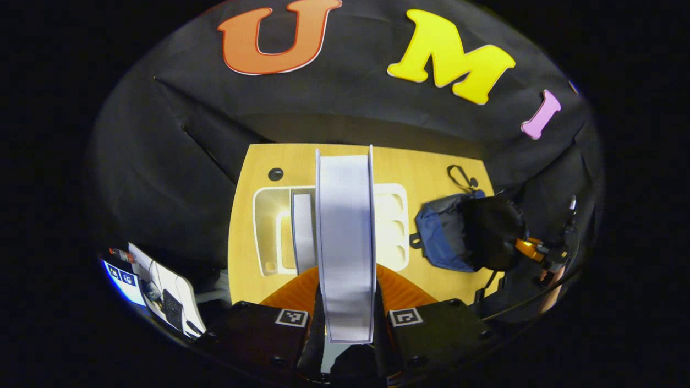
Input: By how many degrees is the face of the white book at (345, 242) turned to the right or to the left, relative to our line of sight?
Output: 0 degrees
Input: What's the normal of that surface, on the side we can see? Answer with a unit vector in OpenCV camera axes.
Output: (0.00, -0.16, -0.99)
